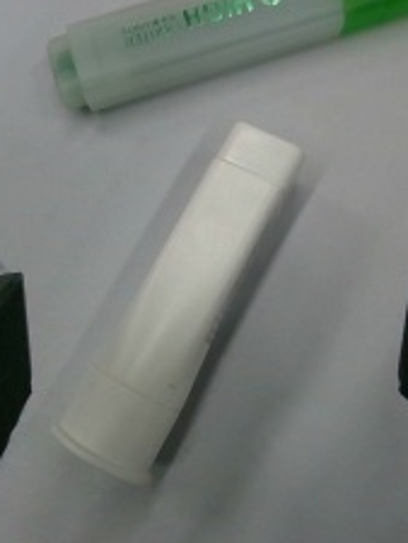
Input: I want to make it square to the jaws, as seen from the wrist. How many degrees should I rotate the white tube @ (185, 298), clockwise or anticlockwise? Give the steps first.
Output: Ends: upper (269, 133); lower (98, 466)
Axis, lower to upper (right, down, forward): x=0.45, y=-0.88, z=0.18
Fingers: x=-0.05, y=-0.31, z=0.95
Result: Turn it 30° anticlockwise
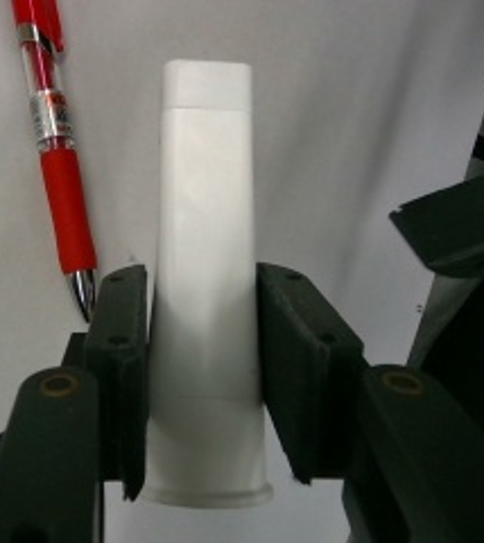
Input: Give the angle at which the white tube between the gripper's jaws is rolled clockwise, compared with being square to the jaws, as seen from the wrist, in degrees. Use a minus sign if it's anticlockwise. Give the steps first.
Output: Ends: upper (208, 61); lower (206, 508)
Axis, lower to upper (right, down, forward): x=-0.01, y=-0.98, z=0.18
Fingers: x=-0.16, y=-0.30, z=0.94
Result: 1
